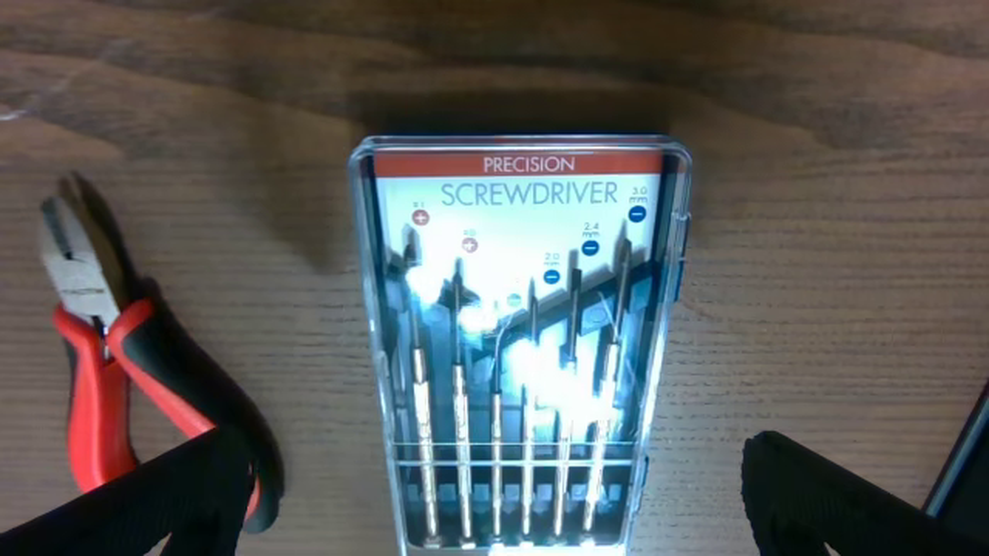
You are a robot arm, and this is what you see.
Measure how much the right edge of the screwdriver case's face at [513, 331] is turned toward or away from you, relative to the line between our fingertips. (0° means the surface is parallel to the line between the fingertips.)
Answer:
0 degrees
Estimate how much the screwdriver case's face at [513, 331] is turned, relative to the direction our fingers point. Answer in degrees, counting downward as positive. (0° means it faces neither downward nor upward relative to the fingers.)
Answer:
-3
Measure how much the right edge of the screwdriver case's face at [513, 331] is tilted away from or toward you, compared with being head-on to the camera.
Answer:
2 degrees away
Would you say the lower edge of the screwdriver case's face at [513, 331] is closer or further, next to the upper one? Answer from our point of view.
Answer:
Further
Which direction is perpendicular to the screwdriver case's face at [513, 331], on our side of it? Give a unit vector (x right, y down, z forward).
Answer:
(0.00, 0.39, -0.92)
